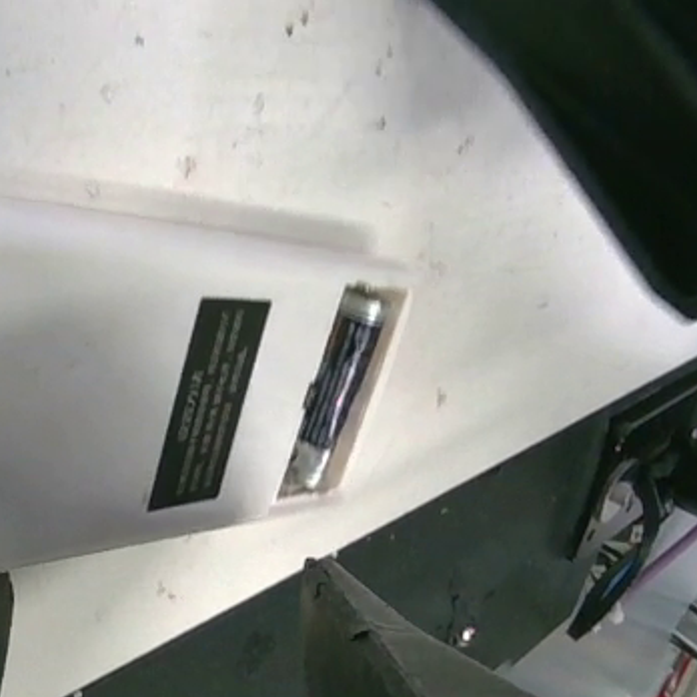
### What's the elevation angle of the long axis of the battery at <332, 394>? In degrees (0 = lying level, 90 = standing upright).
2 degrees

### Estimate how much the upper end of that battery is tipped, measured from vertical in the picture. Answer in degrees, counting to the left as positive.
-20

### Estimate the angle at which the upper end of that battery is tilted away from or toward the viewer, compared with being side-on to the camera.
toward by 15 degrees

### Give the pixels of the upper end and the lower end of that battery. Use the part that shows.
<370, 290> and <295, 495>

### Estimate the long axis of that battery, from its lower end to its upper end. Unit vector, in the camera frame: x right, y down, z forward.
[0.32, -0.92, -0.20]

